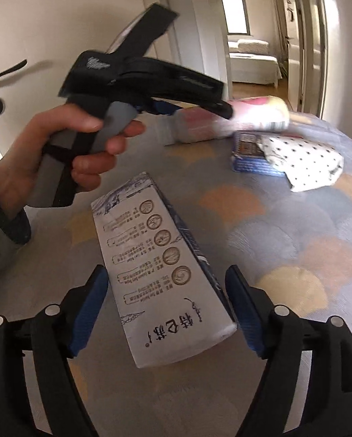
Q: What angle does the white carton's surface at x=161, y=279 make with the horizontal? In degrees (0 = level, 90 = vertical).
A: 12 degrees.
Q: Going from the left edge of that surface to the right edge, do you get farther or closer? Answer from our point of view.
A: Closer.
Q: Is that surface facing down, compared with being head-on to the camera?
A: No.
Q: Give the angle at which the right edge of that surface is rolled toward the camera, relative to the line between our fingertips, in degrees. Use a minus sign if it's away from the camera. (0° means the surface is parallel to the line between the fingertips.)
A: 24
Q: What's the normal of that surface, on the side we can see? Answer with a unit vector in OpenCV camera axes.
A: (-0.37, -0.53, -0.76)
